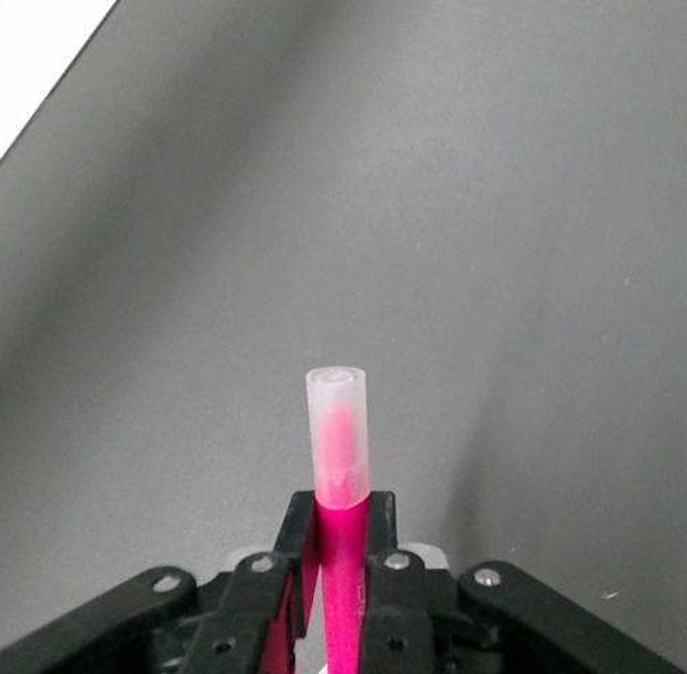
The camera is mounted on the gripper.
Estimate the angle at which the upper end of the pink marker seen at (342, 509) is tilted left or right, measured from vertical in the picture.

Left by 1°

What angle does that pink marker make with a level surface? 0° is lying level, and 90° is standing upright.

37°

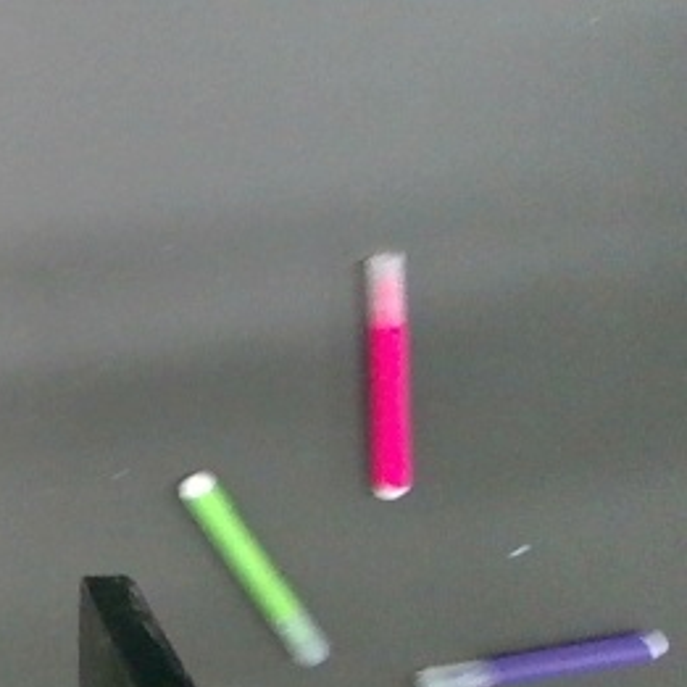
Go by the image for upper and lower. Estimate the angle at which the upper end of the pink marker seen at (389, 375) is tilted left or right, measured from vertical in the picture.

Left by 2°

